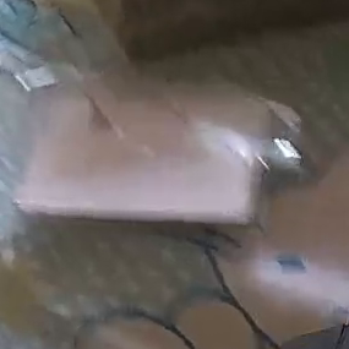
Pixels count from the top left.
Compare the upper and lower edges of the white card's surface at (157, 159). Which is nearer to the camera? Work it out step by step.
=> Normal (right, down, forward): [-0.26, -0.57, -0.78]
Result: the lower edge
